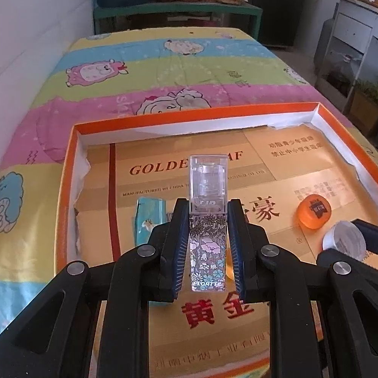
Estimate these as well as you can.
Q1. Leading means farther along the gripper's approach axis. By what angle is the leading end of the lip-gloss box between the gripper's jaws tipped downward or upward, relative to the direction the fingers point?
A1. 45 degrees upward

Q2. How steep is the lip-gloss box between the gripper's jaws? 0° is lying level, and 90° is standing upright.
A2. 18 degrees

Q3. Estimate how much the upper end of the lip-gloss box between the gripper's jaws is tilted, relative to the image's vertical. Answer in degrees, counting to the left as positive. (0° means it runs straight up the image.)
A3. -1

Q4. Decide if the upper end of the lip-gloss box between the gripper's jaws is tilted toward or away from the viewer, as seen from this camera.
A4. Away from the viewer

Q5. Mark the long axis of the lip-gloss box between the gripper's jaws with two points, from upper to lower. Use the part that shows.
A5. (210, 154) and (208, 292)

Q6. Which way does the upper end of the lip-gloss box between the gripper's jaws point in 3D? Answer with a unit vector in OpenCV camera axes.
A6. (0.05, -0.94, 0.33)

